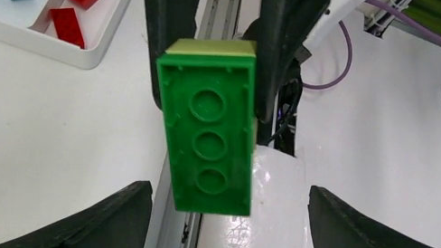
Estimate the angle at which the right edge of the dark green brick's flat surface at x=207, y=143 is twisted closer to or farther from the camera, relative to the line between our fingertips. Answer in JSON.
{"direction": "closer", "degrees": 3}
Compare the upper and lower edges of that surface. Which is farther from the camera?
the lower edge
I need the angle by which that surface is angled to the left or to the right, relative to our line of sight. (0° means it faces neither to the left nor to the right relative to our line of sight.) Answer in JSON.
{"direction": "left", "degrees": 10}
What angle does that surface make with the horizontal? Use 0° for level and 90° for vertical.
60 degrees
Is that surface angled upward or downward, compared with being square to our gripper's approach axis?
up
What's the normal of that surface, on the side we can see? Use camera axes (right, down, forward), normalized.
x=-0.12, y=0.43, z=-0.90
